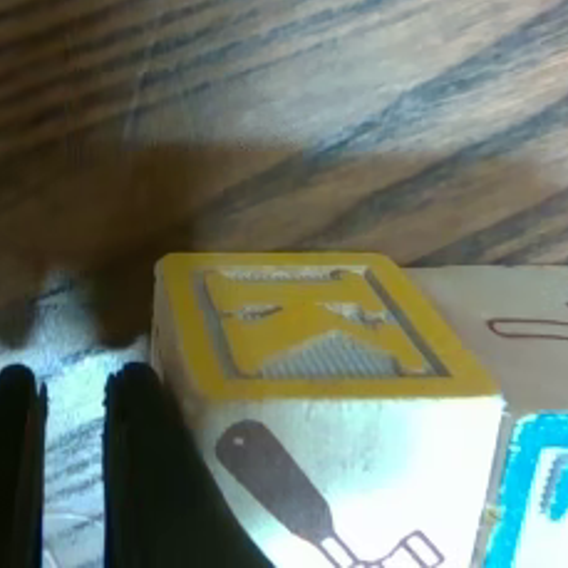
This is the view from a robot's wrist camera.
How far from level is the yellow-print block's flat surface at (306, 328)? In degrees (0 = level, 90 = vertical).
84 deg.
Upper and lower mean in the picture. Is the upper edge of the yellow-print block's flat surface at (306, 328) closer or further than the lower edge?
Further.
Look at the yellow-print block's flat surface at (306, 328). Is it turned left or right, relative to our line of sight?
Right.
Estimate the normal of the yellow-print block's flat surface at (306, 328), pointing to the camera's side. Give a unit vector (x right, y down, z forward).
(0.14, -0.82, -0.55)
